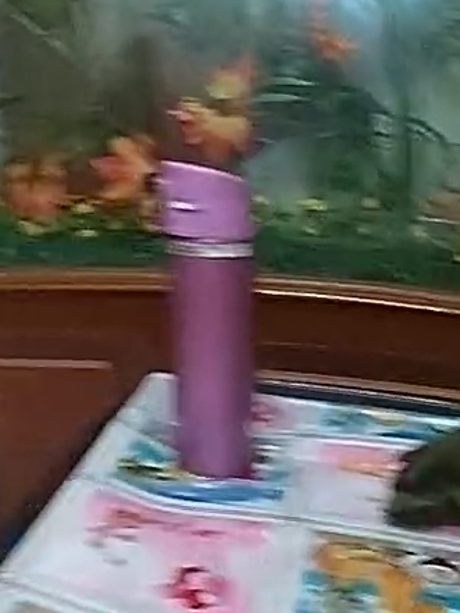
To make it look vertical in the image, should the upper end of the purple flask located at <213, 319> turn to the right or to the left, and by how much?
turn it to the right by 1°
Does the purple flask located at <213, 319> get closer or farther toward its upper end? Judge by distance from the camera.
closer
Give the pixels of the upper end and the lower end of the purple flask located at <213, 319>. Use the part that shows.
<206, 158> and <213, 481>
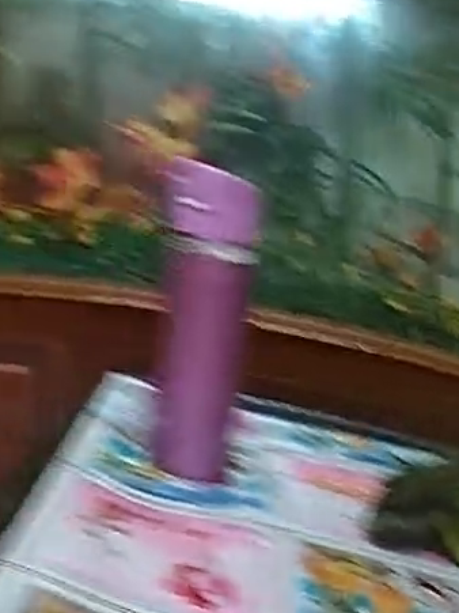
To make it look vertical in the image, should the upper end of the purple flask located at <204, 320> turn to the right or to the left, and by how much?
turn it to the left by 6°
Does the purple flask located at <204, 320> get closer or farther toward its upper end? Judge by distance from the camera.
closer
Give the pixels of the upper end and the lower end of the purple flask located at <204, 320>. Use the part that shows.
<217, 163> and <183, 478>
